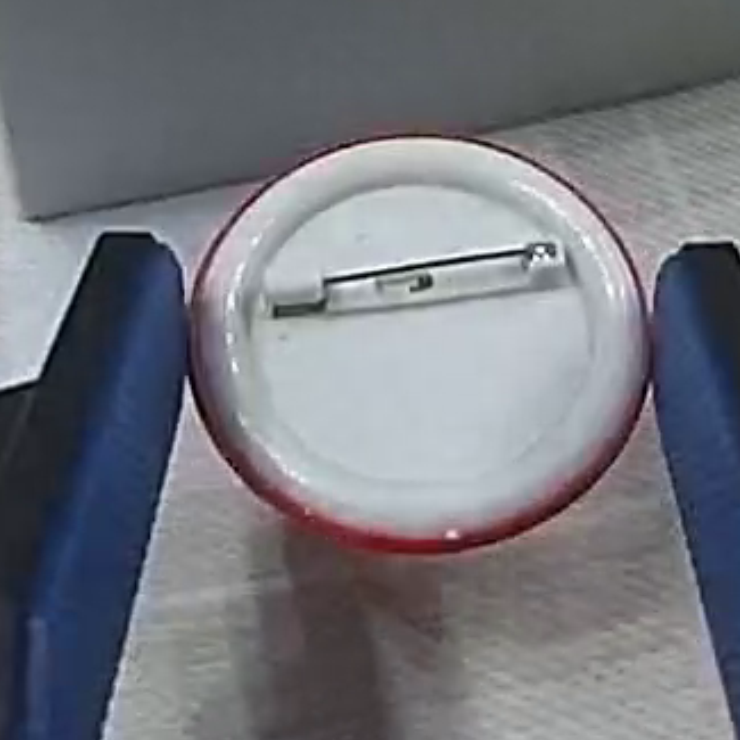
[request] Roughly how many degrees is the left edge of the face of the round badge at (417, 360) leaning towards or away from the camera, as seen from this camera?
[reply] 0°
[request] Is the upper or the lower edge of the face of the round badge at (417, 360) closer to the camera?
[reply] the lower edge
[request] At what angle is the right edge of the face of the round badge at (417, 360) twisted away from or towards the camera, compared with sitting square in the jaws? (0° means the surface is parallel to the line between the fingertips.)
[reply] towards the camera by 1°
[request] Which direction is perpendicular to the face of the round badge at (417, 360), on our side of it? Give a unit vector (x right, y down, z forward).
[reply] x=-0.03, y=-0.39, z=-0.92
